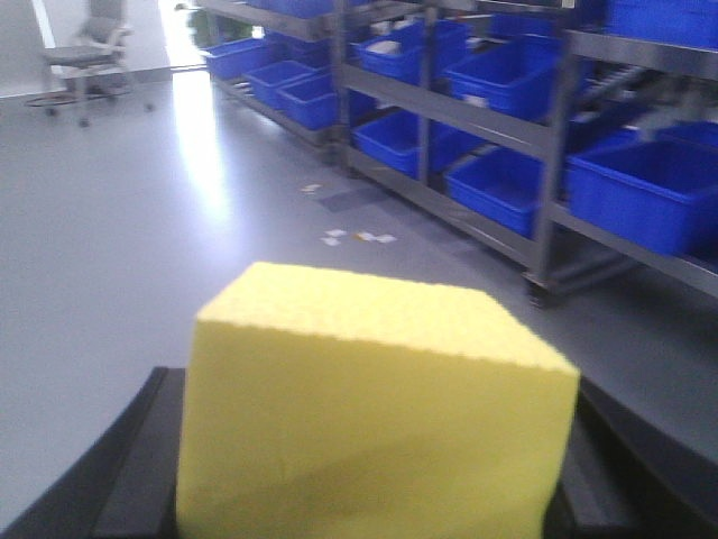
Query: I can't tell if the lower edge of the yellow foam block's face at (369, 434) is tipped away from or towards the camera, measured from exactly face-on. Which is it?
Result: away
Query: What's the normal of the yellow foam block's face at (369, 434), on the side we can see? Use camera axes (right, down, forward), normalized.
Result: (0.03, 0.29, -0.96)
